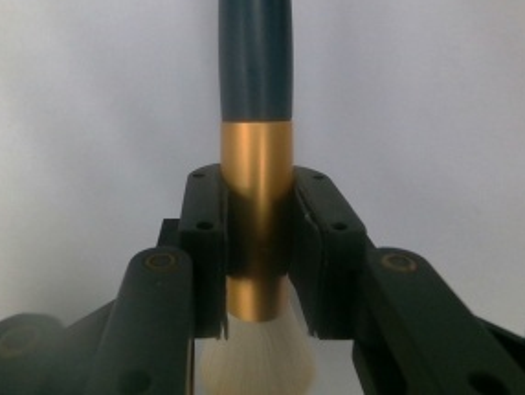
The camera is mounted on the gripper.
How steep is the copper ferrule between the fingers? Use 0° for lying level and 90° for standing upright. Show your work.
Ends: upper (262,121); lower (256,321)
Axis, lower to upper (right, down, forward): [0.03, -0.94, -0.34]
Up: [0.06, 0.16, -0.98]
Result: 11°
